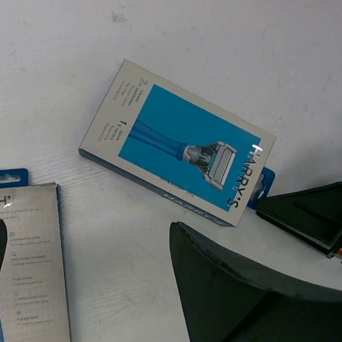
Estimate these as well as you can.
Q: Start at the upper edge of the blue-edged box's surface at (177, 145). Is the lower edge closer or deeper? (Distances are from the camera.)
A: closer
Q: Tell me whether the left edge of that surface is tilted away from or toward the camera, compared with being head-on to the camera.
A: toward the camera
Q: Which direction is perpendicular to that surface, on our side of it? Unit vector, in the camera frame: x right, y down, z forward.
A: x=0.28, y=-0.14, z=-0.95
